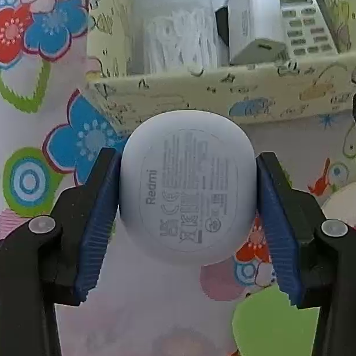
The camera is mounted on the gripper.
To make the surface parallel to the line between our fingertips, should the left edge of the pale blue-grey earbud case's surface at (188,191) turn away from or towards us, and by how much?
Turn it towards us by 2°
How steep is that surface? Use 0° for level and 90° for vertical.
8°
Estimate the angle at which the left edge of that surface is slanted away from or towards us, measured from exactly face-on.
Away by 1°
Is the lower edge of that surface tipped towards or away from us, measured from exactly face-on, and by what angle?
Away by 2°
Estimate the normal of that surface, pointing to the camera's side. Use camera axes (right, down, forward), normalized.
(-0.04, -0.01, -1.00)
